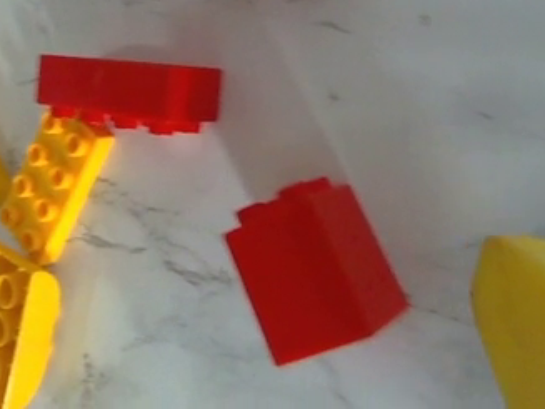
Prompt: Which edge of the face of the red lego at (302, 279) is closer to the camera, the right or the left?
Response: the right edge

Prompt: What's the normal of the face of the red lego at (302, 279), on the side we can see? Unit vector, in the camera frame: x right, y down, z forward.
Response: x=-0.46, y=0.10, z=-0.88

